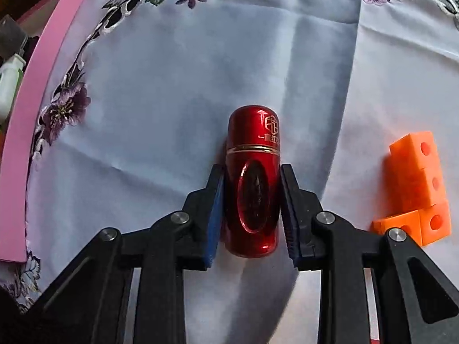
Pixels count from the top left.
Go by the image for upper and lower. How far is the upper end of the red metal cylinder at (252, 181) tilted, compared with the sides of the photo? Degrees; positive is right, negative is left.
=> 1
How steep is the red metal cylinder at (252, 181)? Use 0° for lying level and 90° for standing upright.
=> 3 degrees.
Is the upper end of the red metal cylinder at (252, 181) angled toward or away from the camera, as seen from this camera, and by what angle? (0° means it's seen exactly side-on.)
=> 4 degrees away from the camera.
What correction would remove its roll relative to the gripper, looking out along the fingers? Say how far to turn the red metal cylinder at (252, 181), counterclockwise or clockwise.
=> Turn it 1 degree counterclockwise.
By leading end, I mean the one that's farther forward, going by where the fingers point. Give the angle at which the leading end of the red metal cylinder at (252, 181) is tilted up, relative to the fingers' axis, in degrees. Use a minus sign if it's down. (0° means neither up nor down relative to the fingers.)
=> 54
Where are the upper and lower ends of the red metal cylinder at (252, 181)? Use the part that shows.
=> (253, 105) and (251, 257)
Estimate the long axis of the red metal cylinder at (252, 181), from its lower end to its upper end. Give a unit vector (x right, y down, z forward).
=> [0.03, -0.99, 0.11]
